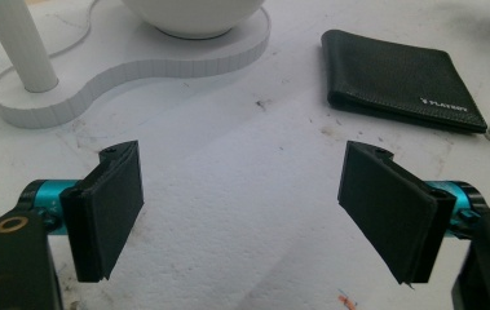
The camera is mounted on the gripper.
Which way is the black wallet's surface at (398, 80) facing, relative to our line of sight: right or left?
right
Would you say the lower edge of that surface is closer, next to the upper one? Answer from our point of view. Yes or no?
yes
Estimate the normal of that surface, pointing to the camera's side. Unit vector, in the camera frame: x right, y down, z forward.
x=0.18, y=-0.61, z=-0.77
